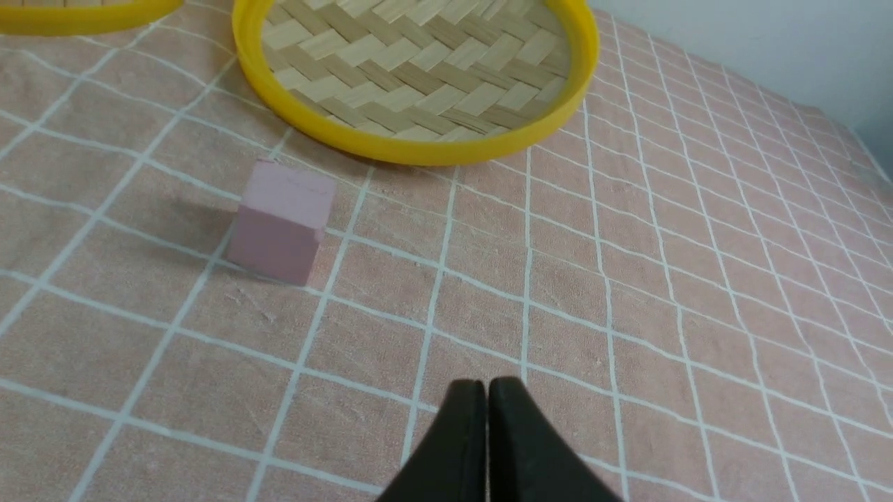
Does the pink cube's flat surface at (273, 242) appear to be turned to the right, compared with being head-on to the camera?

No

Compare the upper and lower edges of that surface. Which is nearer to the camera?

Upper

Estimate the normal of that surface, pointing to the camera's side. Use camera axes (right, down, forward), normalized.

[-0.08, 0.64, -0.76]

